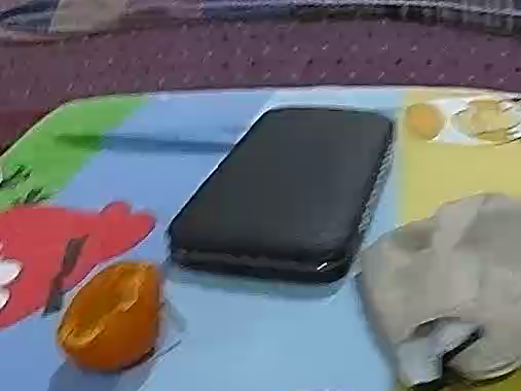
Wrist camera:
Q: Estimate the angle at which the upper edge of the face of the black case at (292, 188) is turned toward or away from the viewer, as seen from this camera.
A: 61 deg away from the viewer
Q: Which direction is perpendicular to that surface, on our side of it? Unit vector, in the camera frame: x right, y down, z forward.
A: [-0.07, -0.87, -0.50]
